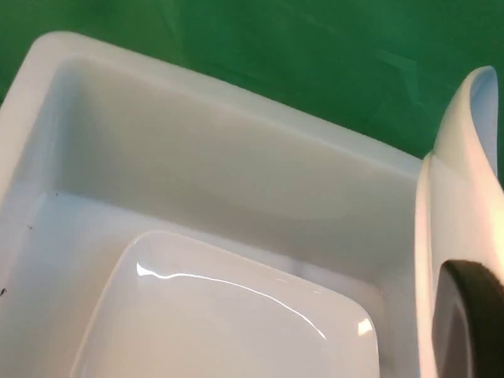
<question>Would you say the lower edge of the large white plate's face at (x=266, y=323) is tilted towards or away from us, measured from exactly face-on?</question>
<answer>Towards.</answer>
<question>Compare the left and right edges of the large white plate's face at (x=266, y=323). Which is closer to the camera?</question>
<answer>Left.</answer>
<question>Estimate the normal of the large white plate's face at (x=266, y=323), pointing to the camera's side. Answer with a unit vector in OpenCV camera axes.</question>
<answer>(0.42, -0.51, -0.75)</answer>
